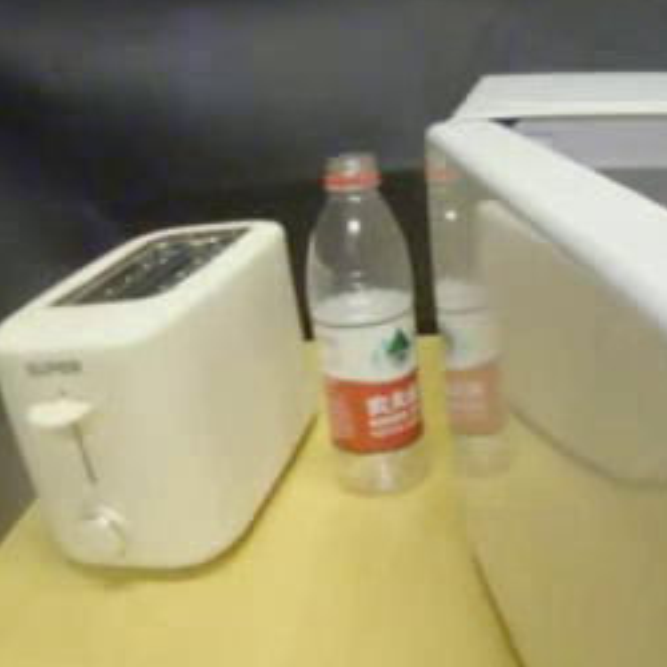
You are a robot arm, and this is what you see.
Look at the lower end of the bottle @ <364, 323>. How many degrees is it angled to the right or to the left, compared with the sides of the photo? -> To the right by 5°
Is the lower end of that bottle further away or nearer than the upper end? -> Further away
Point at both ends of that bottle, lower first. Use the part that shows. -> <383, 494> and <354, 152>
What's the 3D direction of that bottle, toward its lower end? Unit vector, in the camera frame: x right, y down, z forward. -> [0.10, 0.98, 0.16]
